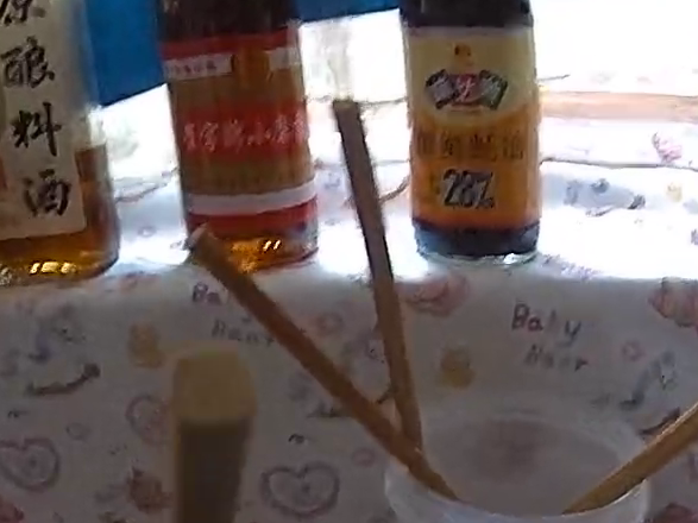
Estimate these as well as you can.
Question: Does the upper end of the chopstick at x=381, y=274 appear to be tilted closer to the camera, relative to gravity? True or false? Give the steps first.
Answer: Ends: upper x=343, y=97; lower x=412, y=452
Axis, lower to upper (right, down, forward): [-0.18, -0.82, -0.54]
Up: [-0.04, -0.97, -0.26]
Result: True.

